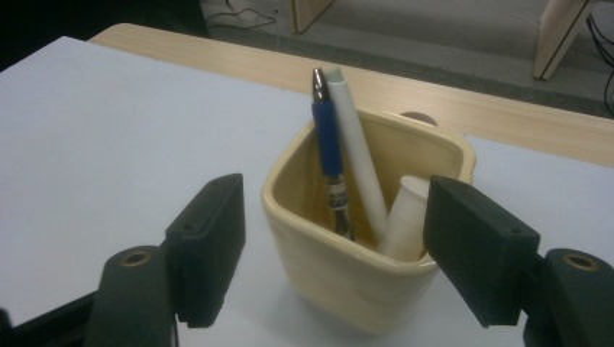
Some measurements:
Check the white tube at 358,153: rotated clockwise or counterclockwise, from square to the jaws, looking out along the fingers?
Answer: counterclockwise
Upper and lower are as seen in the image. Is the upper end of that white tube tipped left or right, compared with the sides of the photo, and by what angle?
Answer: 17° left
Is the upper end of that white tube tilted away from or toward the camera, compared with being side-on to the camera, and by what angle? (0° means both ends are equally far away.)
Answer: 22° toward the camera
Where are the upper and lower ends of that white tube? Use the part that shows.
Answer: 332,69 and 384,238
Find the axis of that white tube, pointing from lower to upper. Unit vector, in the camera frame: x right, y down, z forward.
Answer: [-0.34, -0.87, -0.36]
